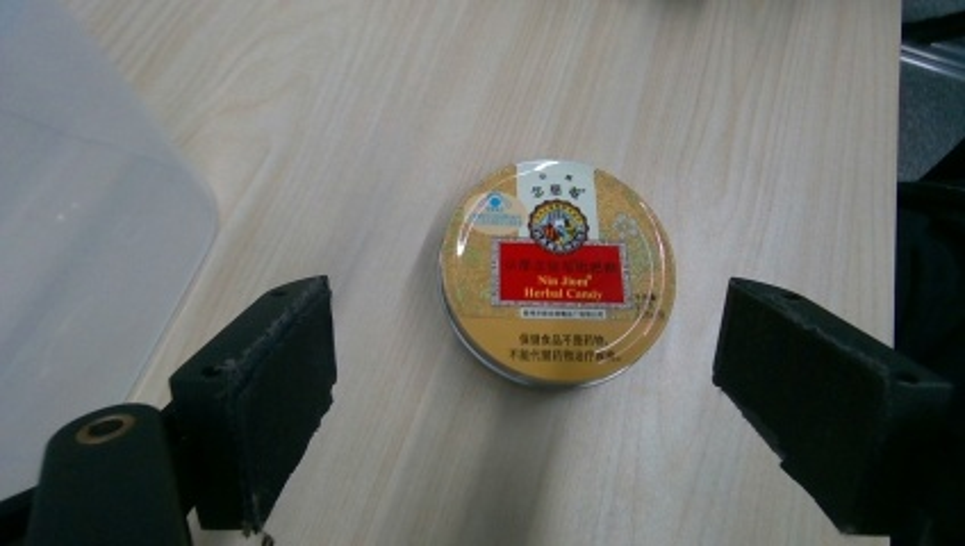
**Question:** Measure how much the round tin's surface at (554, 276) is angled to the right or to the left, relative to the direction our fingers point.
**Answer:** 5° right

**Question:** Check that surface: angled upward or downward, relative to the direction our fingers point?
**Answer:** Up

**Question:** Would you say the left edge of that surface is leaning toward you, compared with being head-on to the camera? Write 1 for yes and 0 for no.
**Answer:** 1

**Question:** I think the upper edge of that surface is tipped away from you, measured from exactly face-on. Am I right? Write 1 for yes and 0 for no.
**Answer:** 1

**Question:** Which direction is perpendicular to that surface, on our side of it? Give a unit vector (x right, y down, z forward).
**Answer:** [0.07, -0.34, -0.94]

